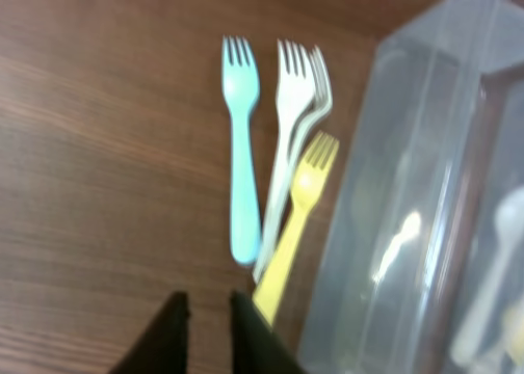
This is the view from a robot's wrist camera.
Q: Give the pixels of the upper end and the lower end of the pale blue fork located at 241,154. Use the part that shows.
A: 238,36 and 244,265
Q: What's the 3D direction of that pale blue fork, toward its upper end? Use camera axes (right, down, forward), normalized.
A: [-0.02, -1.00, -0.03]
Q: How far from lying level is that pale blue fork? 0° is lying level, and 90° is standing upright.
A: 2 degrees
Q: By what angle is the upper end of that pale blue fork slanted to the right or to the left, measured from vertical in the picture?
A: left by 1 degree
